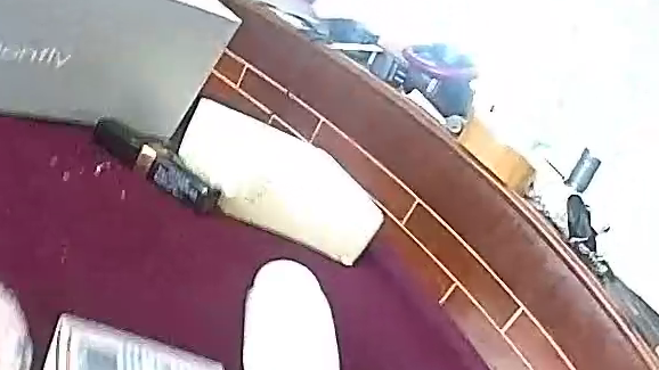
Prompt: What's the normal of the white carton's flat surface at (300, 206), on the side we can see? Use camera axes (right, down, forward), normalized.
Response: x=0.51, y=0.38, z=-0.77

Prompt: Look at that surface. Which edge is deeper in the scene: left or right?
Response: right

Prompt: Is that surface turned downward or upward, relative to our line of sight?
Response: down

